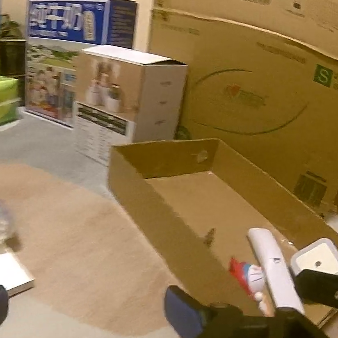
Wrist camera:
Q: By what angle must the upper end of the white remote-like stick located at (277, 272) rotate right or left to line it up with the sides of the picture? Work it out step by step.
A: Ends: upper (255, 225); lower (295, 319)
Result: turn it 23° right
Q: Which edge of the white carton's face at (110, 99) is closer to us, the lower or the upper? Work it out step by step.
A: Normal (right, down, forward): (-0.52, 0.28, -0.81)
Result: upper
